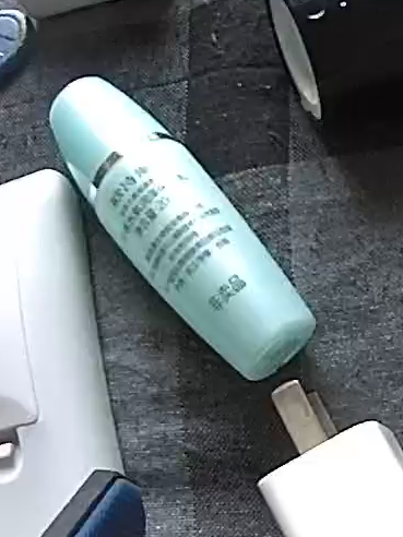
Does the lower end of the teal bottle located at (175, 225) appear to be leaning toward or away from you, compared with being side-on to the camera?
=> toward me
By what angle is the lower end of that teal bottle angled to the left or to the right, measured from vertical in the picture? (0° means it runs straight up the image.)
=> 38 degrees to the right
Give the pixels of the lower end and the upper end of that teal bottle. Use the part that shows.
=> (288, 364) and (69, 83)
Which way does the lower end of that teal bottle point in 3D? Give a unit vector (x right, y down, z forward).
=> x=0.57, y=0.71, z=-0.41
